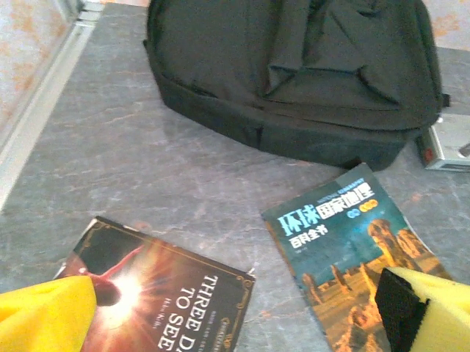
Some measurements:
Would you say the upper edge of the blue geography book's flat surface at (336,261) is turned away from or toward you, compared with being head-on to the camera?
away
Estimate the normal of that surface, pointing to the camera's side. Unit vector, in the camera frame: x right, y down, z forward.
[-0.01, -0.43, -0.90]
